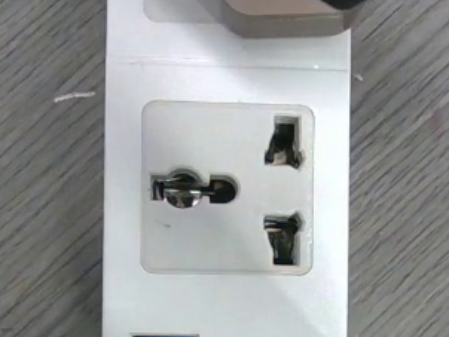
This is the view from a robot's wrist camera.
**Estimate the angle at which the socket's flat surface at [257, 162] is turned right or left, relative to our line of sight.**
right by 6°

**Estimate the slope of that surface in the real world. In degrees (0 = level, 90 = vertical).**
2°

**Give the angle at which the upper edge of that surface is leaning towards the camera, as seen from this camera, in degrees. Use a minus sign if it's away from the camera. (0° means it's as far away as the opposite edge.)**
-12

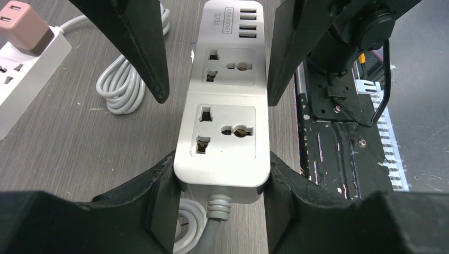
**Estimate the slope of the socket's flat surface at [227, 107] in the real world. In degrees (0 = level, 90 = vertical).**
10°

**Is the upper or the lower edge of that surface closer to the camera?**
lower

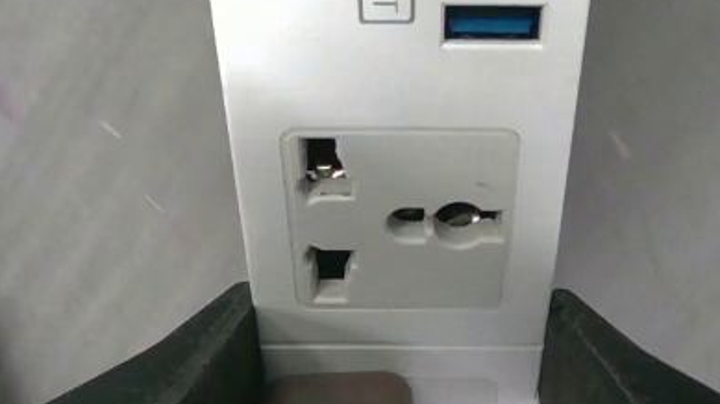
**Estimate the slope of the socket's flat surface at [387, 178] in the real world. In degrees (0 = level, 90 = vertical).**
3°

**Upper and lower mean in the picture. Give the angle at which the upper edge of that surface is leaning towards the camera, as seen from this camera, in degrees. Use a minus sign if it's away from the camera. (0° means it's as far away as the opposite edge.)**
32

